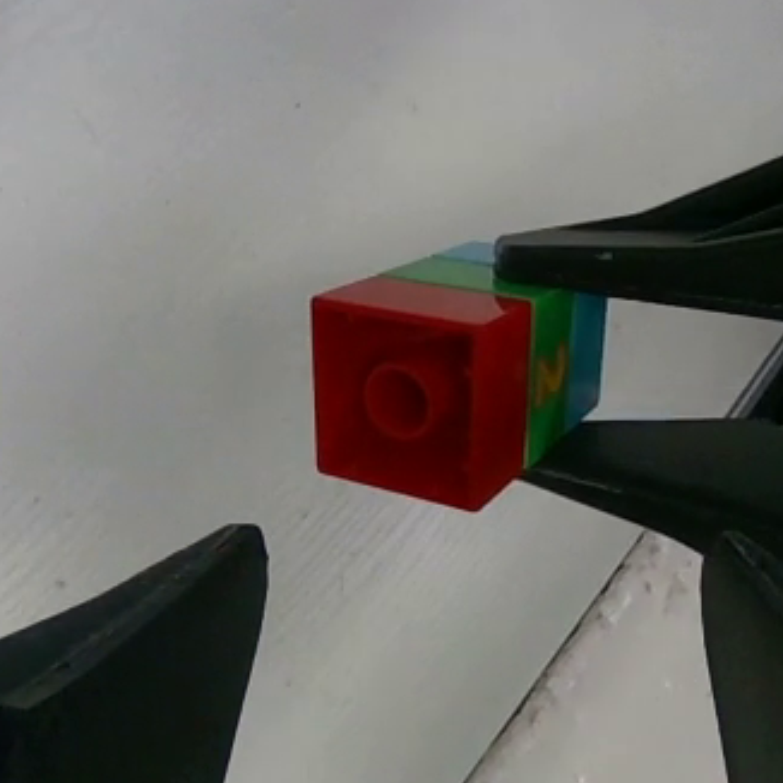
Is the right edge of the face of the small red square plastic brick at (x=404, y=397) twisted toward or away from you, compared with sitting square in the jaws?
toward me
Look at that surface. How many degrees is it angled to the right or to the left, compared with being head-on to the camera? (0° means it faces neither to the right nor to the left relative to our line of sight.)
to the left by 31°
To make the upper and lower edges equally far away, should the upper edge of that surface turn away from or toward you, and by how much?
turn it away from me by 18°
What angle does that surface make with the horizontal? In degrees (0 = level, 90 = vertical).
66°
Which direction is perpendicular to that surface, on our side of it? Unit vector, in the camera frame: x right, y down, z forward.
[-0.51, 0.26, -0.82]
